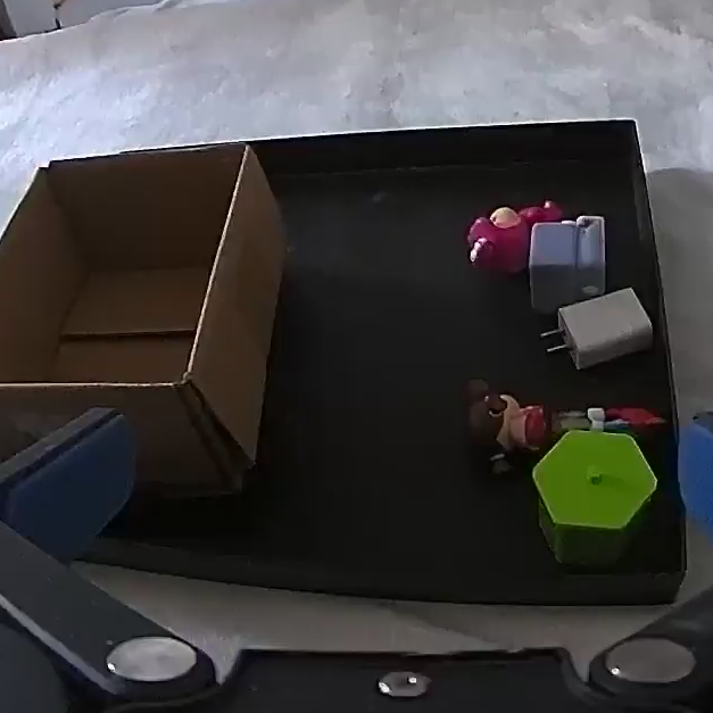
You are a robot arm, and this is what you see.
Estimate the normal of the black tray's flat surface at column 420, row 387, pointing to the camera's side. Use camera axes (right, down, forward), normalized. (-0.20, -0.66, -0.73)
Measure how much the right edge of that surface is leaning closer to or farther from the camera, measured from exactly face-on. 11° closer
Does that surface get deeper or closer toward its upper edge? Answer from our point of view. deeper
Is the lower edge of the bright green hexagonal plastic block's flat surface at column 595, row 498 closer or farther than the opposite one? closer
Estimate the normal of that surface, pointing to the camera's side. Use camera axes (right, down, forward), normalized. (-0.18, -0.63, -0.75)
